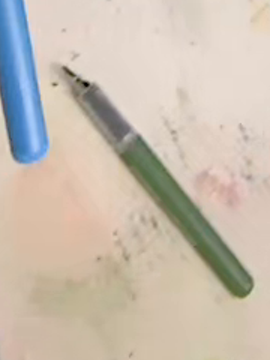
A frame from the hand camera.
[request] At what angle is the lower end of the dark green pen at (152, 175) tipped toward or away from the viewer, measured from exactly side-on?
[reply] away by 6°
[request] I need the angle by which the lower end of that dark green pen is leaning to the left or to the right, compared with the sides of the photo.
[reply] right by 39°
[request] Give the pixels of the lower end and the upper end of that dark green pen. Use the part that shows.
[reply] (249, 294) and (62, 62)
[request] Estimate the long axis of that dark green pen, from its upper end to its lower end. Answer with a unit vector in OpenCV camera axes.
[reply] x=0.68, y=0.73, z=0.09
